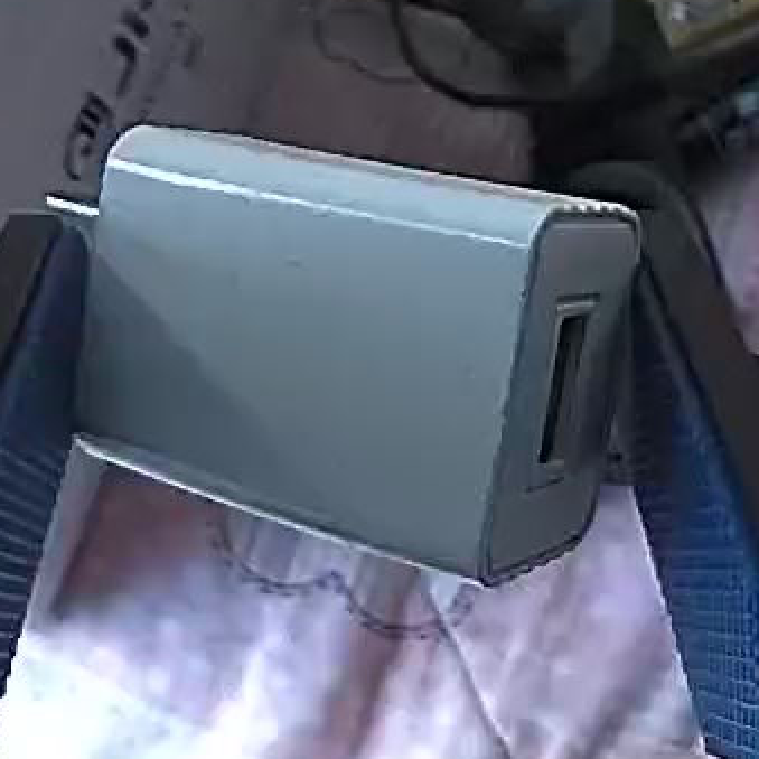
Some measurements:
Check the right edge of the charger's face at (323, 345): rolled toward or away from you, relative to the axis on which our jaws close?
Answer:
Toward.
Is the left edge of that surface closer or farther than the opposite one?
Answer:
Farther.
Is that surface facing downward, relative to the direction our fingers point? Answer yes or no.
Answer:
No.
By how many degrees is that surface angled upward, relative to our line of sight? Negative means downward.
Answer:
-7
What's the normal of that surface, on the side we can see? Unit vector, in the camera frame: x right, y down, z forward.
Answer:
x=-0.48, y=0.13, z=-0.87
